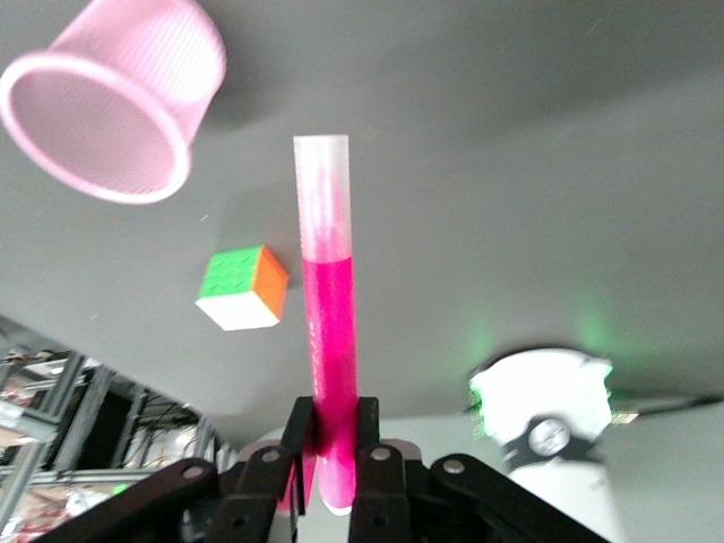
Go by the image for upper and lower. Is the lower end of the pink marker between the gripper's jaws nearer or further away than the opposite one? further away
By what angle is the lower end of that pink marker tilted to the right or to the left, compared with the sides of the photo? 3 degrees to the right
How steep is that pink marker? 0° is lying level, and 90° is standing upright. 38 degrees
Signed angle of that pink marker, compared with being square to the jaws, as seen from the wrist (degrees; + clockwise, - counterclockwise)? 0
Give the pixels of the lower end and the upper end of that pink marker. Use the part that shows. column 340, row 514 and column 320, row 136
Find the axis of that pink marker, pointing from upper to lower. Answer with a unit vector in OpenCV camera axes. [0.03, 0.96, 0.27]
